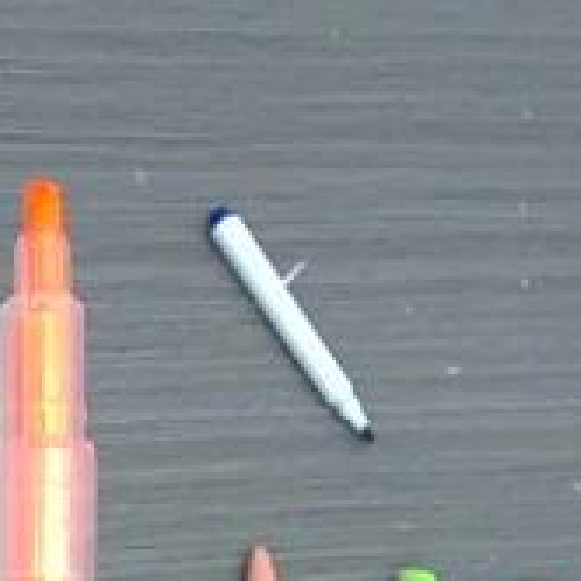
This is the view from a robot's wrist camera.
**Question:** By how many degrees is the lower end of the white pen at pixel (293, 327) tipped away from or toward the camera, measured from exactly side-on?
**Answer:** Toward by 14°.

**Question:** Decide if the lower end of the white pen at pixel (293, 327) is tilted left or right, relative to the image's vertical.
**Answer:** Right.

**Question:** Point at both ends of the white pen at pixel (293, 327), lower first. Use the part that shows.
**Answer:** (370, 440) and (212, 210)

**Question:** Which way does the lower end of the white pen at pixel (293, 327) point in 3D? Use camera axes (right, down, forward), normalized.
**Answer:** (0.57, 0.78, -0.26)

